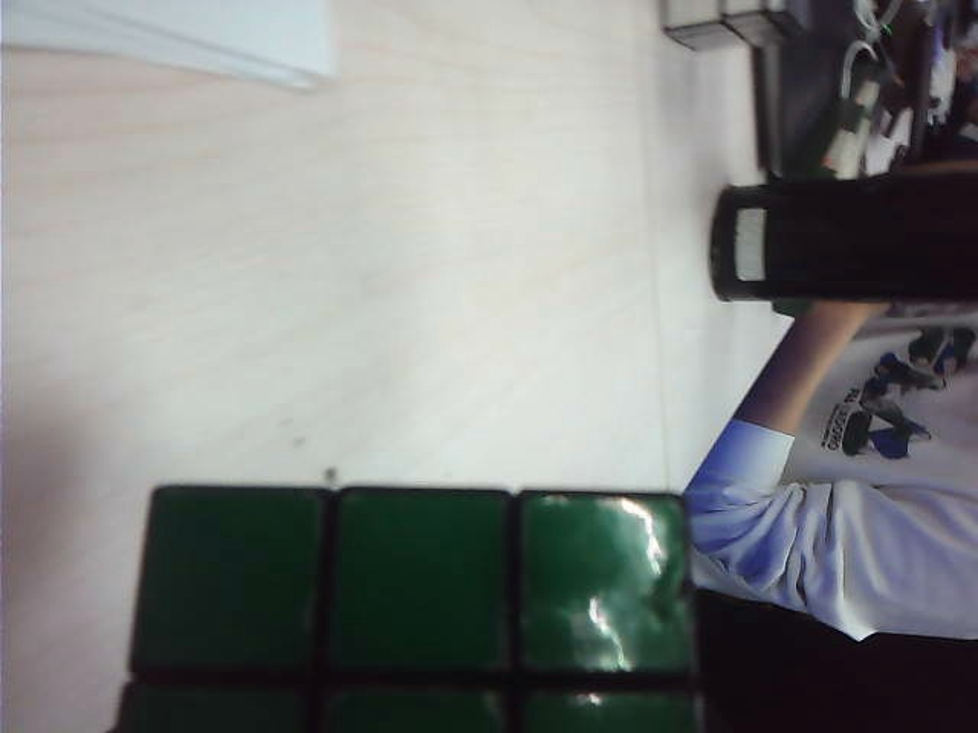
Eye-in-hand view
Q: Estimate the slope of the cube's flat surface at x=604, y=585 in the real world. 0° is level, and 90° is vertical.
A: 55°
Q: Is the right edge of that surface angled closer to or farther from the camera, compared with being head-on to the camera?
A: Farther
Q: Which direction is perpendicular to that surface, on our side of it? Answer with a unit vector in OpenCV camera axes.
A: [0.07, -0.24, -0.97]
